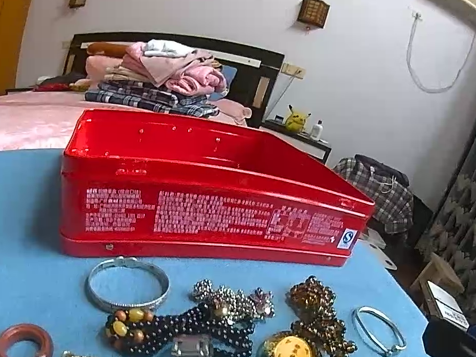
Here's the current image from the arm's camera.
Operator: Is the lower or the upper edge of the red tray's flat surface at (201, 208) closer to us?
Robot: the upper edge
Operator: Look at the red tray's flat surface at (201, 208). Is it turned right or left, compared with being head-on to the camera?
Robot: right
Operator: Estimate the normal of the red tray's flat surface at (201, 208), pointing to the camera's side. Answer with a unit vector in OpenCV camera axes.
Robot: (0.36, 0.35, -0.87)
